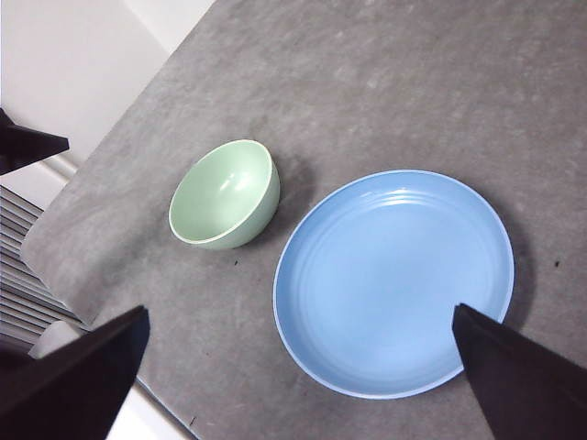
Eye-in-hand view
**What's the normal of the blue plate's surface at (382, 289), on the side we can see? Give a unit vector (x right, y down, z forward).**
[-0.46, -0.50, -0.74]

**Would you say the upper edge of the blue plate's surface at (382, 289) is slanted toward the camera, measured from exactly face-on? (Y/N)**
N

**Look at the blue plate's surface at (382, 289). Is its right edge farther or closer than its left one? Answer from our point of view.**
closer

